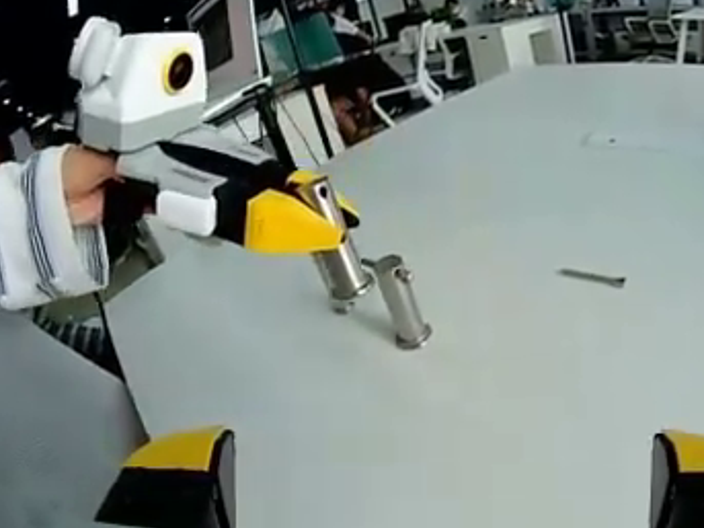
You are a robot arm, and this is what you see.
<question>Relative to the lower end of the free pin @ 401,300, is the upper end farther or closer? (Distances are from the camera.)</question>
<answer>Closer</answer>
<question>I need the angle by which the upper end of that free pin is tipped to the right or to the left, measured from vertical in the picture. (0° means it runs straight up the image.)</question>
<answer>20 degrees to the left</answer>
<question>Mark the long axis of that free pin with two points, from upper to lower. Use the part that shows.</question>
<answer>384,254 and 418,347</answer>
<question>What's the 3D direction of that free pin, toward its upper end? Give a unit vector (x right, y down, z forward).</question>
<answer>[-0.33, -0.82, -0.47]</answer>
